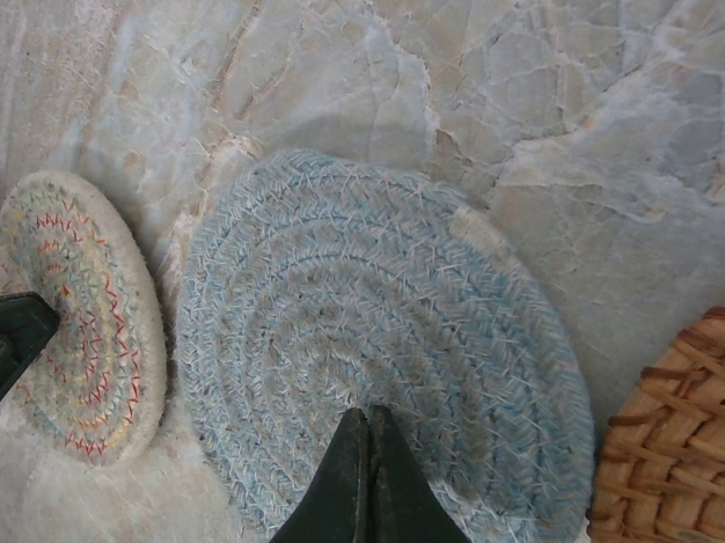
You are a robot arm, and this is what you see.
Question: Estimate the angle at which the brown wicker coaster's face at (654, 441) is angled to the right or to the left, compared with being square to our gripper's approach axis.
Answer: Left by 30°

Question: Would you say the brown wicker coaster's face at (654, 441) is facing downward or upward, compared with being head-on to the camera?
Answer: Down

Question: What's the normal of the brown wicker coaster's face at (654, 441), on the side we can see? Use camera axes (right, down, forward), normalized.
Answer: [-0.49, 0.15, -0.86]

